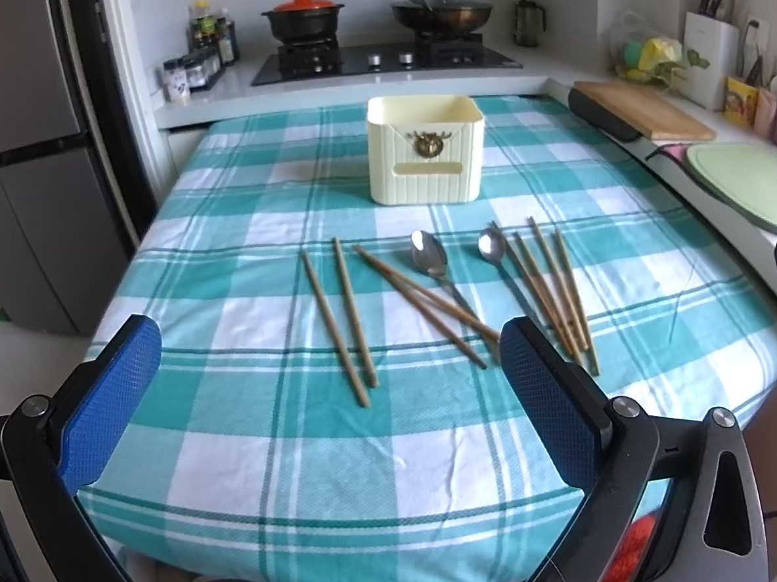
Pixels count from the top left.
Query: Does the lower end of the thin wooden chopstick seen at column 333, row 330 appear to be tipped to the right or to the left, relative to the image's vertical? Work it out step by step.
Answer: Ends: lower column 366, row 408; upper column 302, row 250
Result: Right.
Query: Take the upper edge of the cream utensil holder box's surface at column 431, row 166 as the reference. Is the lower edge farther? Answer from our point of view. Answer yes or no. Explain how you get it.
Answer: Normal (right, down, forward): x=0.01, y=0.71, z=-0.70
Result: Yes.
